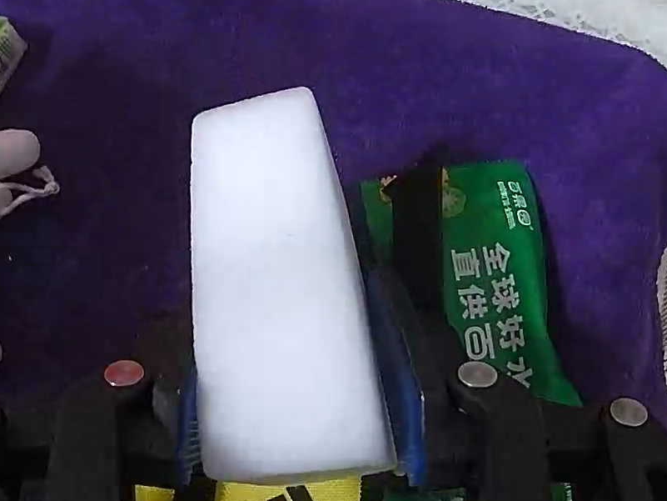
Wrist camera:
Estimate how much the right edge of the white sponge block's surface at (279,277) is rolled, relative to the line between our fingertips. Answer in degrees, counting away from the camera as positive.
-18
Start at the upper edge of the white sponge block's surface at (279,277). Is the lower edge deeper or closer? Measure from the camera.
closer
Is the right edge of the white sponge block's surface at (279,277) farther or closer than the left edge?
closer
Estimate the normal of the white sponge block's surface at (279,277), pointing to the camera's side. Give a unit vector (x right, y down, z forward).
x=-0.25, y=-0.39, z=-0.89
